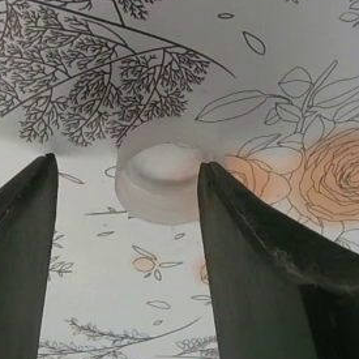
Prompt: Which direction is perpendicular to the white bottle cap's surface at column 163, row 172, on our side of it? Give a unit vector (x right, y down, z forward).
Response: x=0.06, y=0.65, z=-0.75

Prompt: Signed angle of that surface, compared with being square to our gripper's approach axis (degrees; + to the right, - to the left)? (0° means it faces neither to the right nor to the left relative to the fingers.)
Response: 0

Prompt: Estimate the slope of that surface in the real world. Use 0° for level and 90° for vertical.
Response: 0 deg

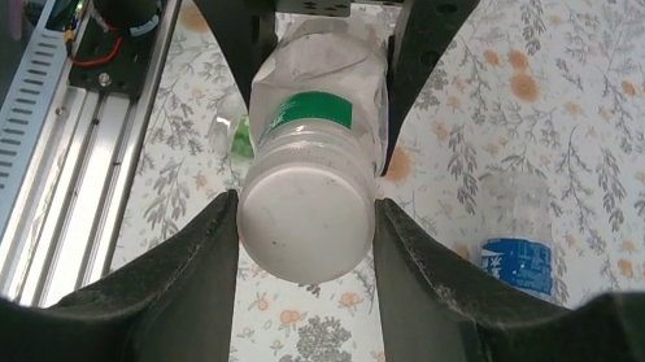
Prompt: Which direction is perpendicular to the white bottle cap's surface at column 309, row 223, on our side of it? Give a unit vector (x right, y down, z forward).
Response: x=-0.04, y=0.45, z=-0.89

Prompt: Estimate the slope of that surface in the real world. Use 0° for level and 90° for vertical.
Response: 50 deg

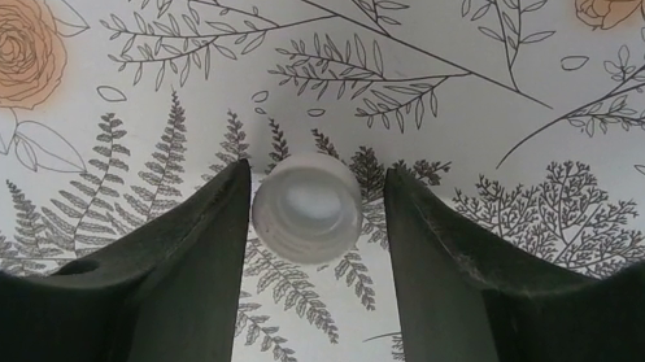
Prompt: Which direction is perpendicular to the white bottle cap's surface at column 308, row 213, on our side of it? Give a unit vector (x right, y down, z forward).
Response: x=-0.06, y=0.27, z=-0.96

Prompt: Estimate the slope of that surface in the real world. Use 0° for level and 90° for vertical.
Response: 7 deg

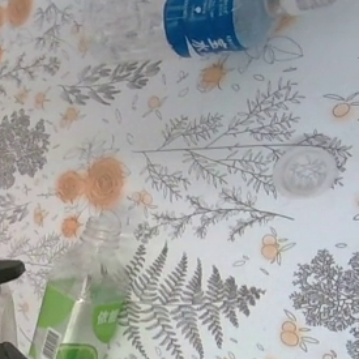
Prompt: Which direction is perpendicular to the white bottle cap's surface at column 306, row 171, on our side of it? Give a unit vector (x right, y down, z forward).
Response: x=-0.54, y=-0.06, z=-0.84

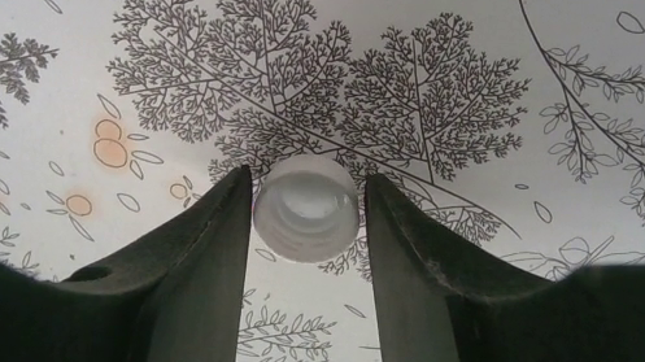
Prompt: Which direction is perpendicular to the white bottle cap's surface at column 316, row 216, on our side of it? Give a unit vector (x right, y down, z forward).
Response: x=-0.04, y=0.39, z=-0.92

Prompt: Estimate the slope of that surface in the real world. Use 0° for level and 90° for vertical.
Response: 5 deg

